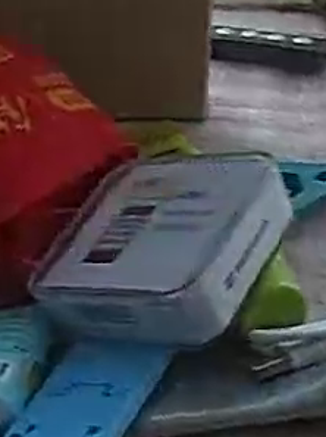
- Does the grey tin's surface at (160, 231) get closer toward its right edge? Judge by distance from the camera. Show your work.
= Normal (right, down, forward): x=-0.40, y=-0.76, z=-0.51
Result: Yes.
